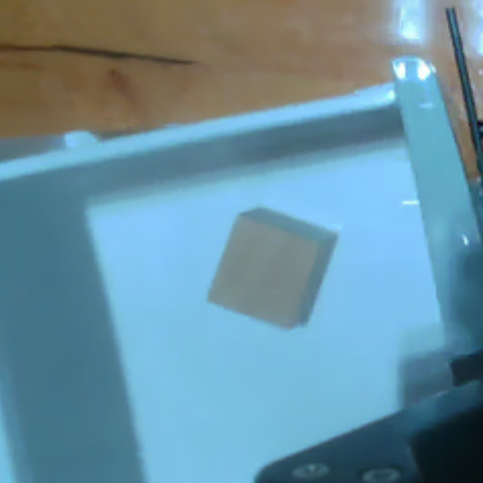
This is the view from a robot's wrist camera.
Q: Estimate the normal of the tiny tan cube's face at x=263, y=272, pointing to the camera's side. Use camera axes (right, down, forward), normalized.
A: x=-0.25, y=0.08, z=-0.97
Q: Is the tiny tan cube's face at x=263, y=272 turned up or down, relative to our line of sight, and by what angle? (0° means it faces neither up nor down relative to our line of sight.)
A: 7° down
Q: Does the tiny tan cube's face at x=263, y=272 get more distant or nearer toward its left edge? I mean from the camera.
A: more distant
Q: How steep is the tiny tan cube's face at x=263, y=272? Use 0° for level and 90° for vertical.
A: 4°
